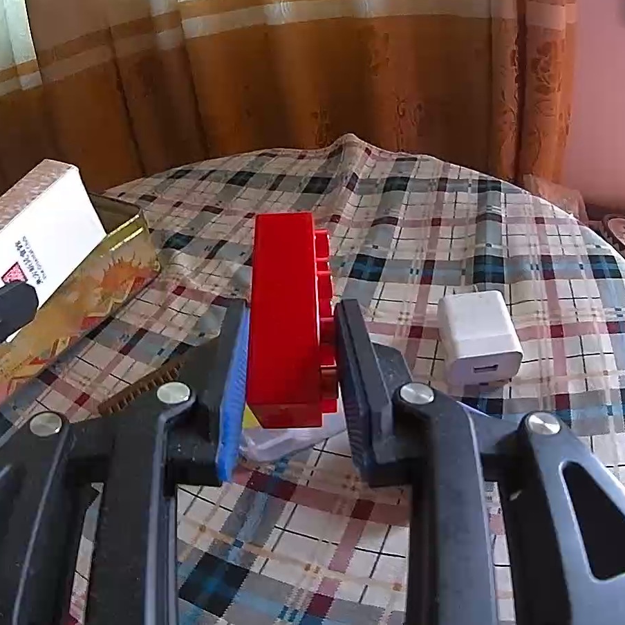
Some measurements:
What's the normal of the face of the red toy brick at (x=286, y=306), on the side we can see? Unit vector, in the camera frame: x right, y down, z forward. x=-0.04, y=-0.47, z=-0.88
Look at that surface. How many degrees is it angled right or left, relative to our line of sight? Left by 6 deg.
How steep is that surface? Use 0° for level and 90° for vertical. 19 deg.
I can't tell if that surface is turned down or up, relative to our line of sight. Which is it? Up.
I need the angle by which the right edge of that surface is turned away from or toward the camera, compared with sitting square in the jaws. Toward by 5 deg.
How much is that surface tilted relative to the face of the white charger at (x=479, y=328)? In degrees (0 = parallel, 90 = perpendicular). 20 deg.
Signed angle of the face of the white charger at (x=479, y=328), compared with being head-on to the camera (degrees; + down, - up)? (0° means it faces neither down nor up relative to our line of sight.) -45
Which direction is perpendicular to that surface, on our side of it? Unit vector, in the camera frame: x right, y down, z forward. x=-0.12, y=-0.73, z=-0.67
